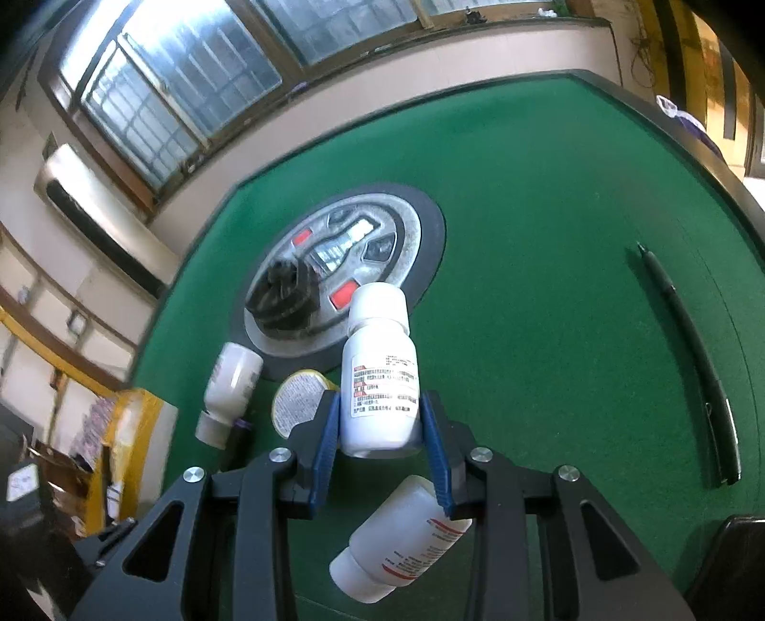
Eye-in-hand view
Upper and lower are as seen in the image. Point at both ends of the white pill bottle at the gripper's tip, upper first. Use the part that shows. <377, 282> and <379, 458>
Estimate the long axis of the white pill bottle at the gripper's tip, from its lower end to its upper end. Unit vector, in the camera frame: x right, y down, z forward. x=-0.02, y=-0.74, z=0.68
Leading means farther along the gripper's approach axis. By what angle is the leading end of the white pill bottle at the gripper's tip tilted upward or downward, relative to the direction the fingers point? up by 34°
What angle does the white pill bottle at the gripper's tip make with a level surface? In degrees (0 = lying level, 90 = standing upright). 5°
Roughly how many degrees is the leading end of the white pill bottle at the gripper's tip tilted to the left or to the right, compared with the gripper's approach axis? left by 1°
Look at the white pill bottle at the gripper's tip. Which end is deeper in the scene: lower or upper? upper
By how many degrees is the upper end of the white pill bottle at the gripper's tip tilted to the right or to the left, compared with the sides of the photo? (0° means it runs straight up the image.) left by 1°
